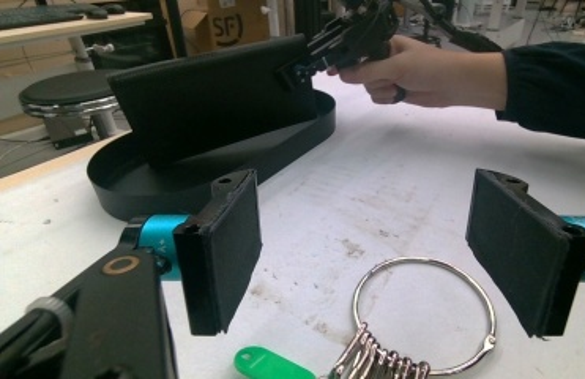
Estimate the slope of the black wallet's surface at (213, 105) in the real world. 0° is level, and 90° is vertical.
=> 88 deg
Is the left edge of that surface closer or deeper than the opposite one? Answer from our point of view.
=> closer
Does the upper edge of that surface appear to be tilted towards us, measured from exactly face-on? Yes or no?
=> yes
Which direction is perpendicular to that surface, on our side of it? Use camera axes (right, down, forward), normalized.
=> [0.34, 0.54, -0.77]
